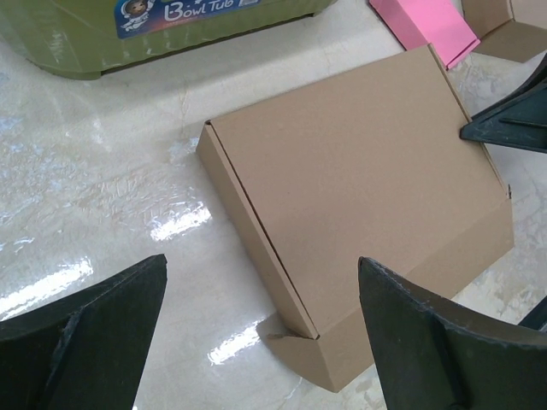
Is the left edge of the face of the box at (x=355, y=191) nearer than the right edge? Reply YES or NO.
YES

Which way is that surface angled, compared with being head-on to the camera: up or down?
Up

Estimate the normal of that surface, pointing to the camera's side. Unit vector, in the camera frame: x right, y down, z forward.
[0.33, -0.16, -0.93]

